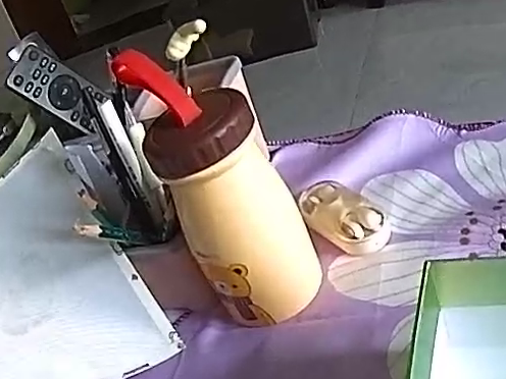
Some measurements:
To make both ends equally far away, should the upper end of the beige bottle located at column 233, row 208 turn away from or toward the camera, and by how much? Turn it 30 degrees away from the camera
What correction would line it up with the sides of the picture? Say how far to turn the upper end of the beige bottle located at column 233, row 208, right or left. Turn it 25 degrees right
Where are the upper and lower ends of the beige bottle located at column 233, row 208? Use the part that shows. column 184, row 95 and column 287, row 319
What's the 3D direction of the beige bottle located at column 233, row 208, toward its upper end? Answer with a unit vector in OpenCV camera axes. (-0.36, -0.81, -0.47)
